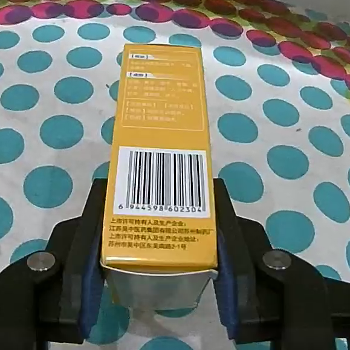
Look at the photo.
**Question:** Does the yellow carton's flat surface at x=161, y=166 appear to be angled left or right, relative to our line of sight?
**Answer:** right

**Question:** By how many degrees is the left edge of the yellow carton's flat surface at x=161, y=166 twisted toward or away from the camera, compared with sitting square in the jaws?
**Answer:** 7° toward the camera

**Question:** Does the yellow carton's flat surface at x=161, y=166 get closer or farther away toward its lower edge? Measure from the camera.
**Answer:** closer

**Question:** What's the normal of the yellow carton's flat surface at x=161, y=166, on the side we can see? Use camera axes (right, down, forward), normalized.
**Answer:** [0.15, -0.52, -0.84]

